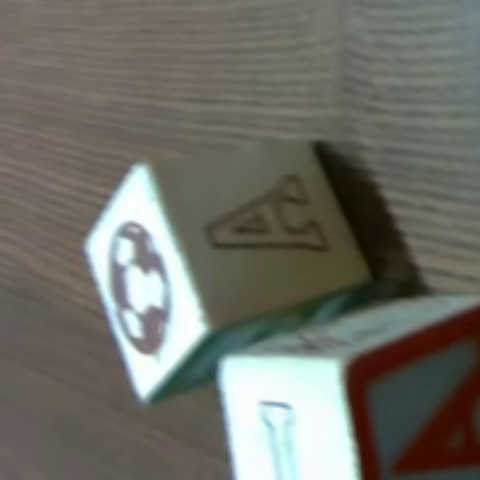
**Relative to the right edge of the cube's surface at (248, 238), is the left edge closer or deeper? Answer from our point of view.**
closer

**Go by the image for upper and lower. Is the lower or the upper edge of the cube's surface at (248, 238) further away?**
the upper edge

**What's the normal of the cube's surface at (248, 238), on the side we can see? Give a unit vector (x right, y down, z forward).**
x=0.30, y=-0.47, z=-0.83

